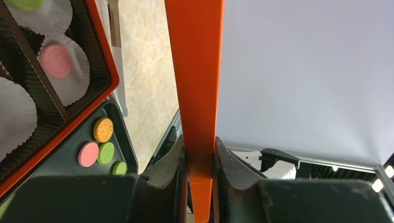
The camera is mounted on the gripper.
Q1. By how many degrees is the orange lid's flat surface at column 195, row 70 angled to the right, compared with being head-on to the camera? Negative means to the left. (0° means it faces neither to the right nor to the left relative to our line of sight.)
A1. -5

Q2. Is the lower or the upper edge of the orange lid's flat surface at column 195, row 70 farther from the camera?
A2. The lower edge

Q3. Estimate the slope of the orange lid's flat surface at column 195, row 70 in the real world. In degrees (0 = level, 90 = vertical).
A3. 82°

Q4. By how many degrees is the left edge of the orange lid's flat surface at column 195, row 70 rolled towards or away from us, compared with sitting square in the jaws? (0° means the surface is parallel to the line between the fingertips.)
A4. 3° away from us

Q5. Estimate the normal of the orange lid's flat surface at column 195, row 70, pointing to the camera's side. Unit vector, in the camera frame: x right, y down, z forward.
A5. (-0.06, 0.71, -0.70)

